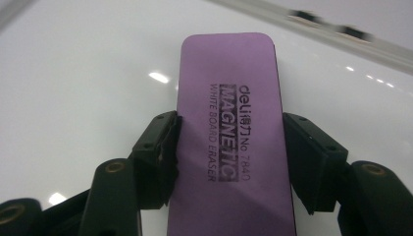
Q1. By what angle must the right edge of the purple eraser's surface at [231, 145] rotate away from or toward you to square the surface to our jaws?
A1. turn it 5° away from me

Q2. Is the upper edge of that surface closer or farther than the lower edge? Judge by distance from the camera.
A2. farther

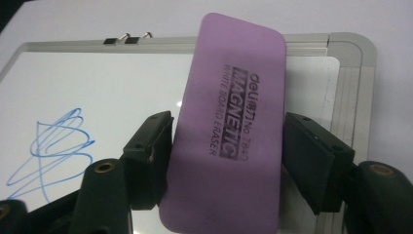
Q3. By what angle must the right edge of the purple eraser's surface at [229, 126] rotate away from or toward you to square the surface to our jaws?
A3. turn it 3° toward me

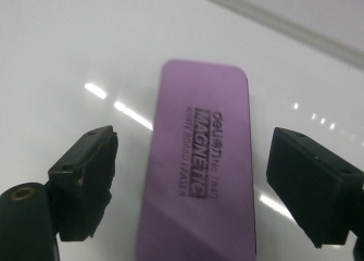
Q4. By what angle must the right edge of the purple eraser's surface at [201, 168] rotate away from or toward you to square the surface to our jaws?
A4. turn it 1° toward me

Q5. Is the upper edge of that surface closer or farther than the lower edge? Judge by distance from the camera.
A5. farther

